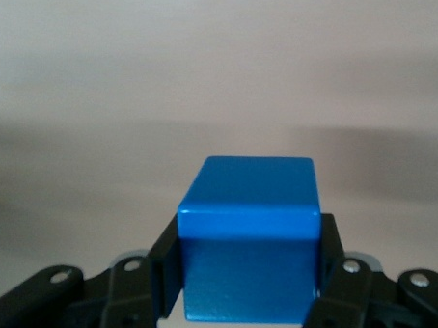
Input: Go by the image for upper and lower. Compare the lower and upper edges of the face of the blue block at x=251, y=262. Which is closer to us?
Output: The upper edge
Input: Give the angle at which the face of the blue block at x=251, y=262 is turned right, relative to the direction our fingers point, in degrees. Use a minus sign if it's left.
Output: 0
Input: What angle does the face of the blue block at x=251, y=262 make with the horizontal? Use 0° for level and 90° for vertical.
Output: 11°
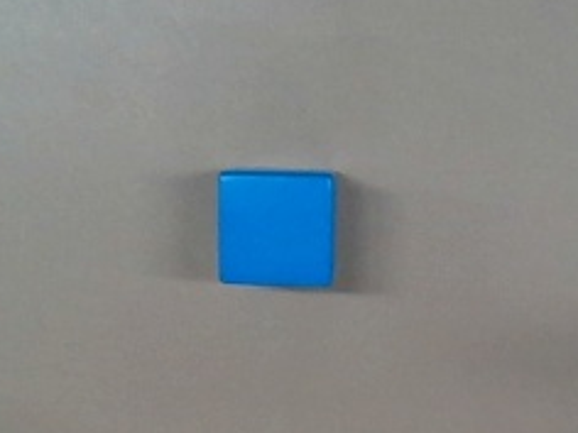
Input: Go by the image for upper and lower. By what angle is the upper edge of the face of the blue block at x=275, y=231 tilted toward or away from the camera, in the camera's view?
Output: 3° toward the camera
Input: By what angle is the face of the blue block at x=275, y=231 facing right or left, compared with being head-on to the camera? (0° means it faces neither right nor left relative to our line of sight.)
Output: 4° left
